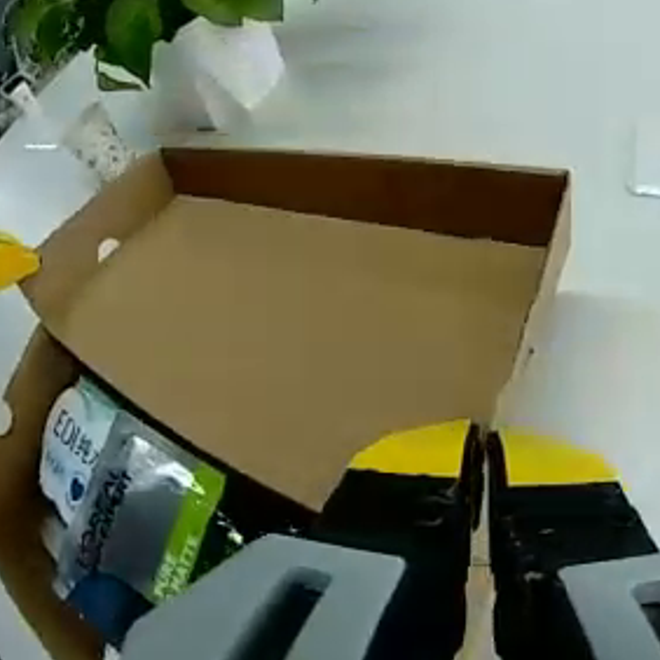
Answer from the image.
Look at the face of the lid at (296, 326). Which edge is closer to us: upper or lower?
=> Lower
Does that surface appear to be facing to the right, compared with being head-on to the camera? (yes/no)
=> No
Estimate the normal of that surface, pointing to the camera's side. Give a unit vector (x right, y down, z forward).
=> [-0.33, -0.62, -0.71]
